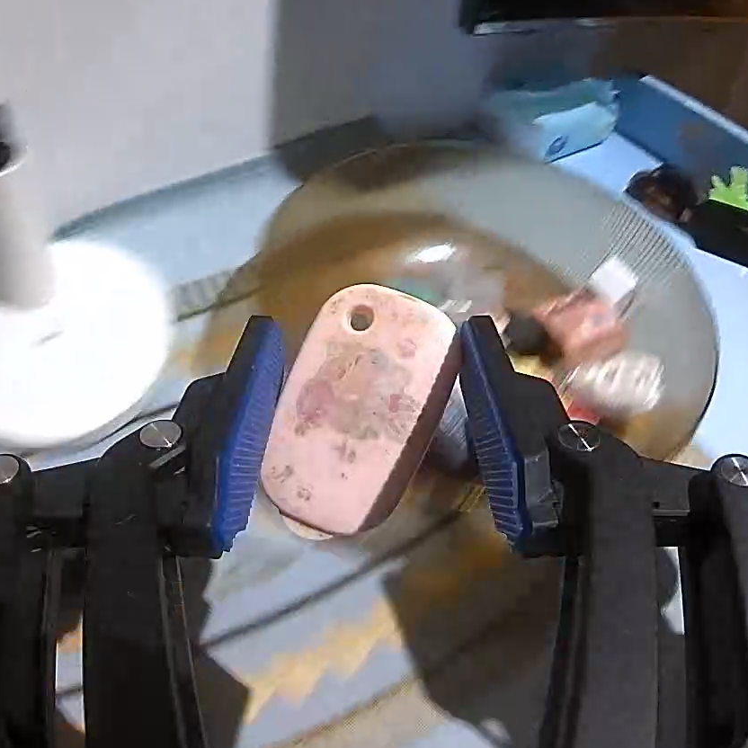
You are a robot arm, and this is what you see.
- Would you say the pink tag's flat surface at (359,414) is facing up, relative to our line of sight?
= Yes.
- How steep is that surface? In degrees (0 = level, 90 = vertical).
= 23 deg.
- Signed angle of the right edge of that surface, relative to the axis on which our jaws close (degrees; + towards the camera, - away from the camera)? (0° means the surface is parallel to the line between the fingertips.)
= 3
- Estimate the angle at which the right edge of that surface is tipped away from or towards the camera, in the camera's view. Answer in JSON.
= {"direction": "towards", "degrees": 2}
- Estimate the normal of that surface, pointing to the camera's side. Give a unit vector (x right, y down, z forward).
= [-0.02, -0.22, -0.97]
